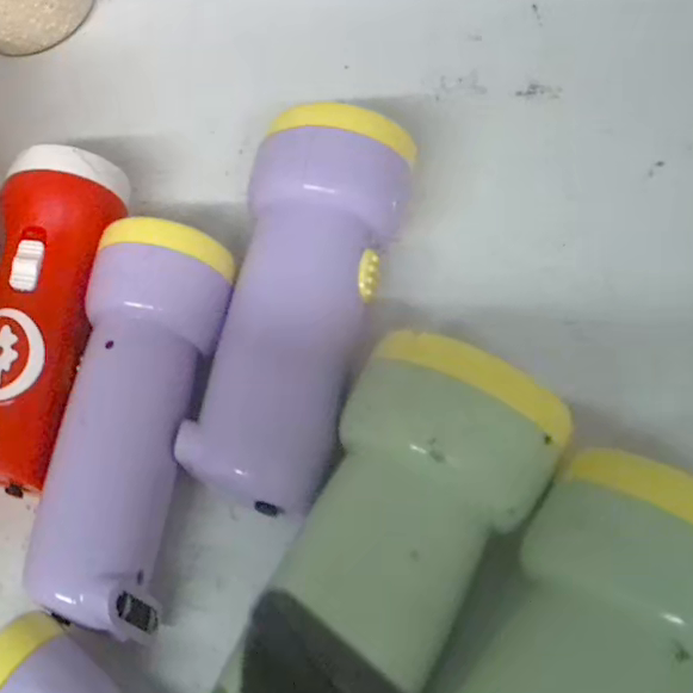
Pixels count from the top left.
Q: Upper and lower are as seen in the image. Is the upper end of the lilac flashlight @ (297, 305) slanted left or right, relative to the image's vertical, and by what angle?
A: 13° right
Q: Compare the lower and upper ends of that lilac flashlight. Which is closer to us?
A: the lower end
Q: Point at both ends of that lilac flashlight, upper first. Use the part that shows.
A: (344, 104) and (249, 506)
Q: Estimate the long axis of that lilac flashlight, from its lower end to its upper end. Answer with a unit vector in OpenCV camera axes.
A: [0.22, -0.92, 0.34]
